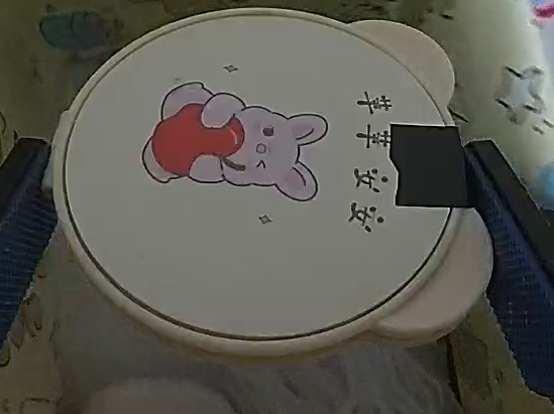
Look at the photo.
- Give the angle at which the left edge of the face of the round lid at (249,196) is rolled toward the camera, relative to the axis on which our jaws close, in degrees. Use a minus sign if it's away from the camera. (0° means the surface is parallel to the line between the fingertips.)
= 0
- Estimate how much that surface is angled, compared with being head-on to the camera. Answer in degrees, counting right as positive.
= 0
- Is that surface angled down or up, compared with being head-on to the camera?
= up
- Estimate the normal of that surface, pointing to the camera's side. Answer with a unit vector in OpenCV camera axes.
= [0.03, -0.44, -0.90]
